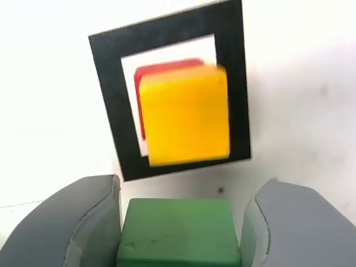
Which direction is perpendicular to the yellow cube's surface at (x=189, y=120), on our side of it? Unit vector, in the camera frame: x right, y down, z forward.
(0.06, 0.29, -0.96)
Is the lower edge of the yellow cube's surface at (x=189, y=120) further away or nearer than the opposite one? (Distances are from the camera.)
Further away
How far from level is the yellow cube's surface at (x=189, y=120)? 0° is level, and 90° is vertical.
1°
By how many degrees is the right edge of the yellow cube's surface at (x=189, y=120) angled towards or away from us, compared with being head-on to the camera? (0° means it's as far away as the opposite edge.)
Away from us by 6°
